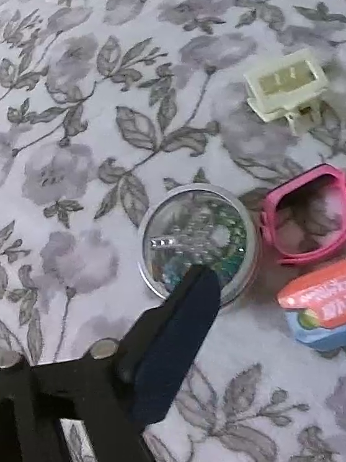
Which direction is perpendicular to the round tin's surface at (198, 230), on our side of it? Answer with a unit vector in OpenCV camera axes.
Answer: (-0.34, -0.27, -0.90)
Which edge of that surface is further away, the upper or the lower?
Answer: Upper.
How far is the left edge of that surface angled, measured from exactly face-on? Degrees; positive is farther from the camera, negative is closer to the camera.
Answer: 17
